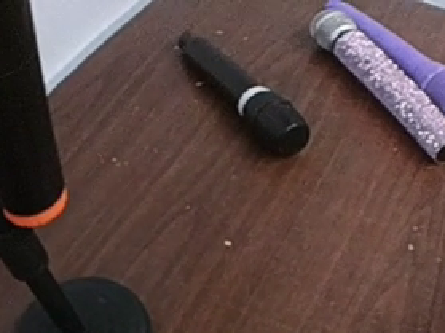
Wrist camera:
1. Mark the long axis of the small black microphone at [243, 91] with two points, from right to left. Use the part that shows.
[301, 149] and [181, 36]
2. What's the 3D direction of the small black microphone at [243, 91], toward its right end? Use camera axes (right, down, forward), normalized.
(0.44, 0.55, -0.71)
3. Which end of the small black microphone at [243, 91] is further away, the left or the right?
left
